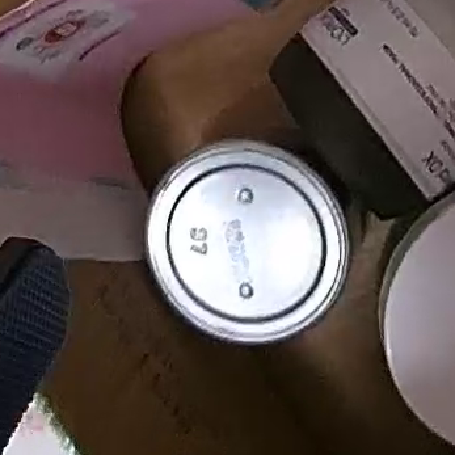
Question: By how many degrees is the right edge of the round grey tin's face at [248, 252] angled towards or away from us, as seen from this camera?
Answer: 12° towards

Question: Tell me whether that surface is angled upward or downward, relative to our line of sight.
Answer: Down

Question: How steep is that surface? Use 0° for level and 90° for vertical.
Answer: 2°

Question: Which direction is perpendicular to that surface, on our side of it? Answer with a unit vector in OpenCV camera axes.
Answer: x=-0.22, y=0.15, z=-0.96

